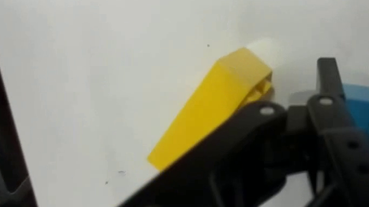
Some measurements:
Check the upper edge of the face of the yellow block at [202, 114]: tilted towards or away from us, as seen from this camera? towards us
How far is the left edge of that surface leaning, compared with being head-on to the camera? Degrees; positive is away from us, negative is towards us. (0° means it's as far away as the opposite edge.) 28
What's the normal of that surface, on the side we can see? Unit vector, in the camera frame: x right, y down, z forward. (-0.48, 0.32, -0.82)
